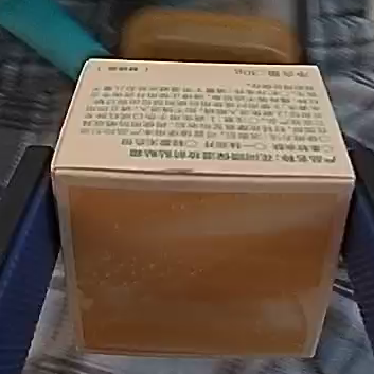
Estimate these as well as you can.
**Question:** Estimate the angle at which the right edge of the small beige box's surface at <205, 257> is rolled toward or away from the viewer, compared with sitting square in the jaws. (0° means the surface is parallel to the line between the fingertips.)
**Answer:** 2° toward

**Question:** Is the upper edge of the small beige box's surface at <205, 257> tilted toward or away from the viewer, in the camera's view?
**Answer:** Toward

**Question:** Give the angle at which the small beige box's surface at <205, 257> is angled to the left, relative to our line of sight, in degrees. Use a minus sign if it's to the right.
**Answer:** 1

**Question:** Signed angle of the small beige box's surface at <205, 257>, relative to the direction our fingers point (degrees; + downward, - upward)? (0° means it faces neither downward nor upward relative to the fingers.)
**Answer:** 6

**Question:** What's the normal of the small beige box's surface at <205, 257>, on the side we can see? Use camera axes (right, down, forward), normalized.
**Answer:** [-0.03, 0.61, -0.79]

